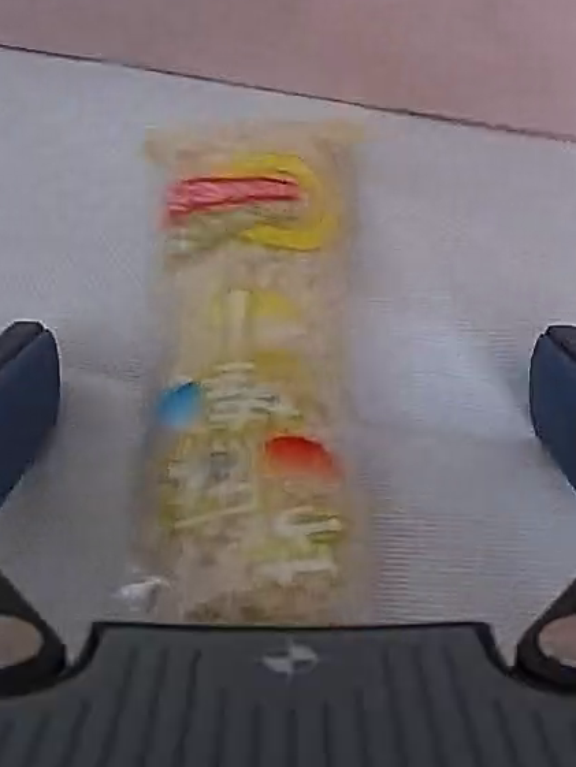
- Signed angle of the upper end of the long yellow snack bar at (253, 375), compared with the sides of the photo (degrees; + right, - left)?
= 2
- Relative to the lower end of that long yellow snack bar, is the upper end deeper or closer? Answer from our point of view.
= deeper
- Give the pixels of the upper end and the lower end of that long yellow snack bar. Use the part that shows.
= (261, 125) and (247, 624)
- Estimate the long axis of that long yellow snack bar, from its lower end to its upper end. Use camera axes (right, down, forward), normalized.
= x=0.00, y=-0.82, z=0.57
